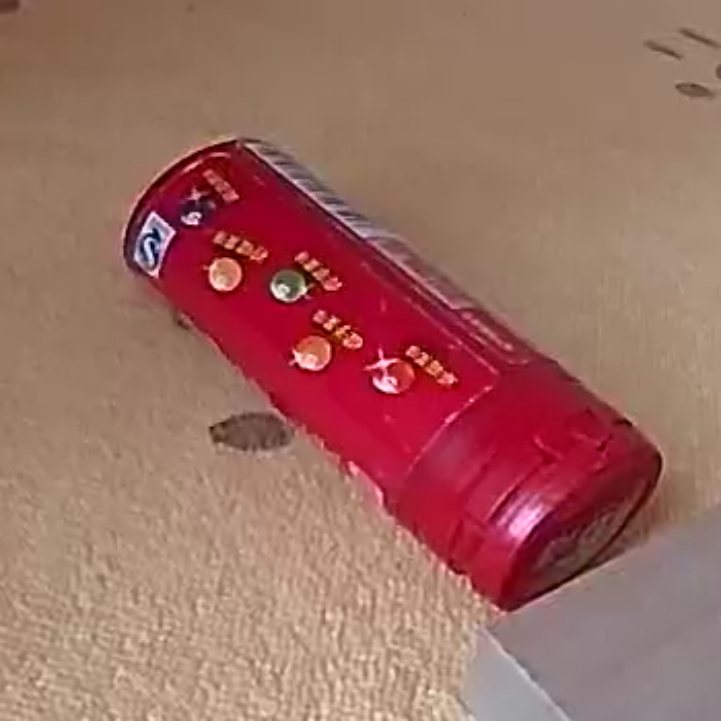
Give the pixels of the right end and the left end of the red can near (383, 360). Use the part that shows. (601, 554) and (165, 168)
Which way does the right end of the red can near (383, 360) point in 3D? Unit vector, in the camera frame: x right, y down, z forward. (0.63, 0.57, -0.52)
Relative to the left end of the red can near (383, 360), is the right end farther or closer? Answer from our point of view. Closer
